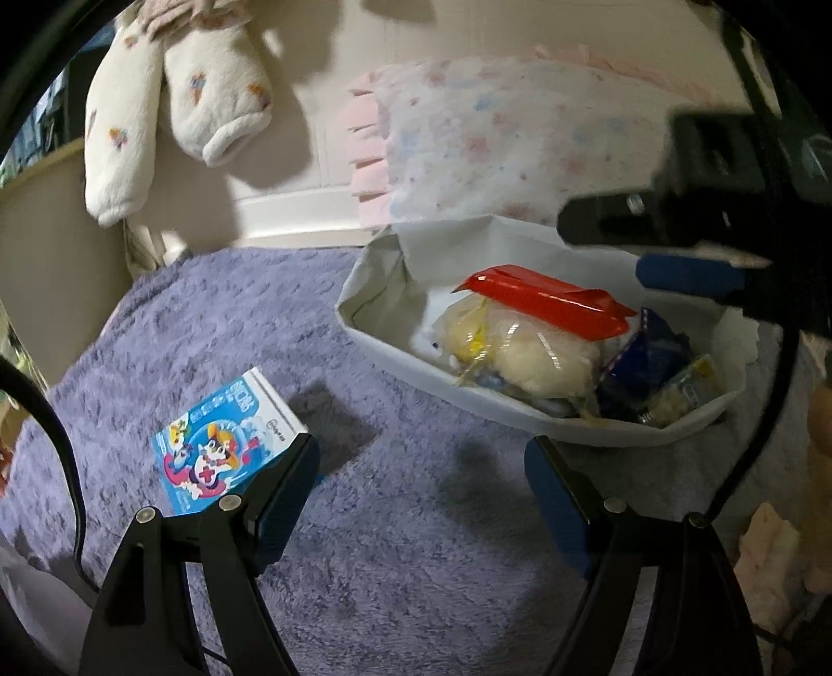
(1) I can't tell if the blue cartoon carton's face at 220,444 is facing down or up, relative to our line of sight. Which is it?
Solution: Up
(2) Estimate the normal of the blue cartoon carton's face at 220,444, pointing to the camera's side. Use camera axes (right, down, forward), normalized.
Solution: x=-0.03, y=-0.74, z=-0.68
